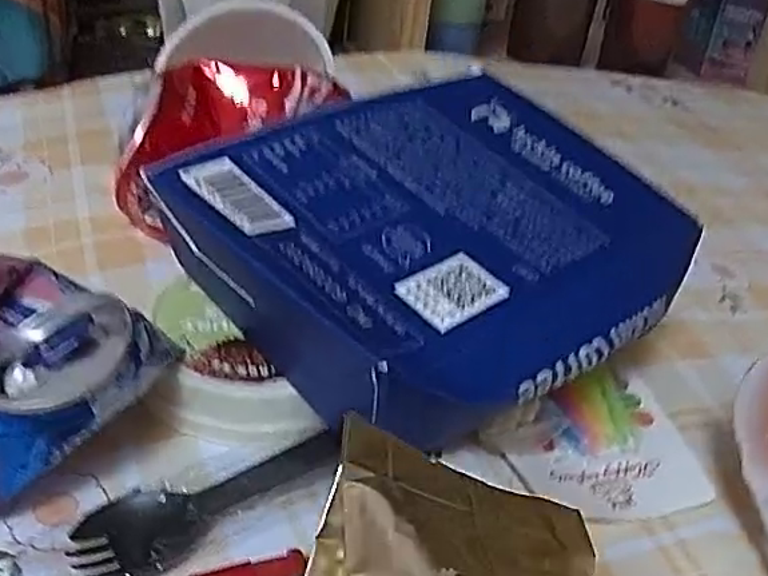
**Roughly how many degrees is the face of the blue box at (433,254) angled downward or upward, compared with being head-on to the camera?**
upward by 49 degrees

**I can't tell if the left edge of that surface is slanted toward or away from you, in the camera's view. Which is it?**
toward me

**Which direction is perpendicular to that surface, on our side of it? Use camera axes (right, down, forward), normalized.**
x=0.15, y=-0.71, z=-0.69

